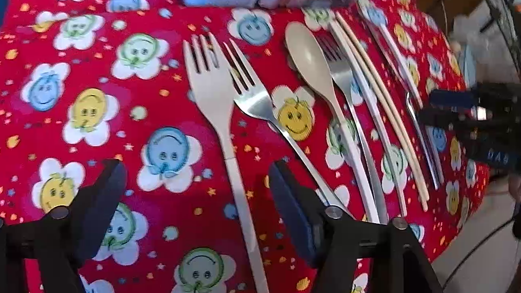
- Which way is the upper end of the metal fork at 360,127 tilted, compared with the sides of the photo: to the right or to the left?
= left
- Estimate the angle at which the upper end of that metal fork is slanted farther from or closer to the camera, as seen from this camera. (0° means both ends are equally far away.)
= 3° farther
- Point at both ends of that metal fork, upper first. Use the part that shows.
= 322,34 and 382,225
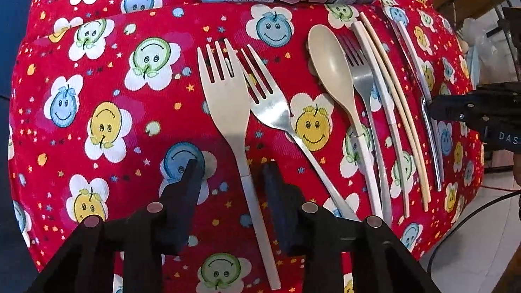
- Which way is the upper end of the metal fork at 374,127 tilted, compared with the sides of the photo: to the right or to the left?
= left
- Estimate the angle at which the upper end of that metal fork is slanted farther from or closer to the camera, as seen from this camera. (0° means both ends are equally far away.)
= 7° closer
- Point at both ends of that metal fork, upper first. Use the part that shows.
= 345,32 and 385,224
